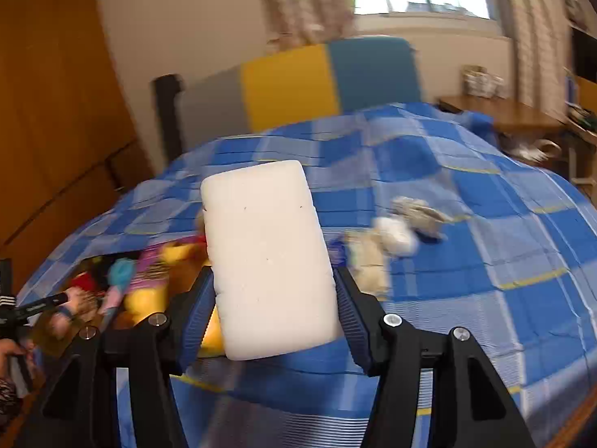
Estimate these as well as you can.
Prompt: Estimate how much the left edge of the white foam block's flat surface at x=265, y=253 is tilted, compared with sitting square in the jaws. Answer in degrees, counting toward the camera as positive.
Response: -1

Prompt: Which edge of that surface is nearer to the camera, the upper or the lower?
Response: lower

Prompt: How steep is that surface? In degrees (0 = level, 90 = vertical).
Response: 36 deg

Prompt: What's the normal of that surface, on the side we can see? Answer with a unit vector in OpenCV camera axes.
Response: (0.08, -0.36, -0.93)

